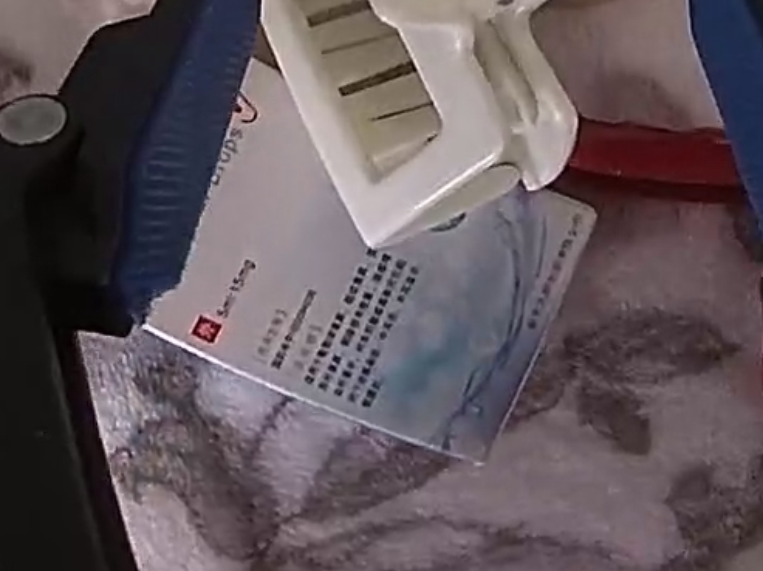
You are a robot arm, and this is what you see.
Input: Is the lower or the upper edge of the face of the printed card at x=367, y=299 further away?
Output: lower
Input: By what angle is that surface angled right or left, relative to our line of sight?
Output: right by 5 deg
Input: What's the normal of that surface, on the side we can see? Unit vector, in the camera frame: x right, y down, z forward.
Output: (0.10, 0.15, -0.98)
